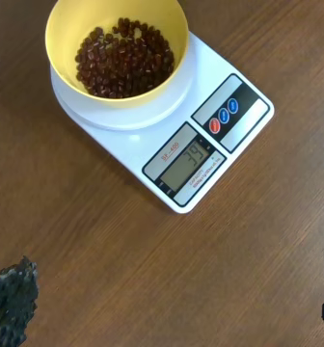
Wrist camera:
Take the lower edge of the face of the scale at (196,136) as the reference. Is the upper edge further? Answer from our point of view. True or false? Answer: True.
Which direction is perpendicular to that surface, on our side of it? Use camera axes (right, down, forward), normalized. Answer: [0.06, -0.13, -0.99]
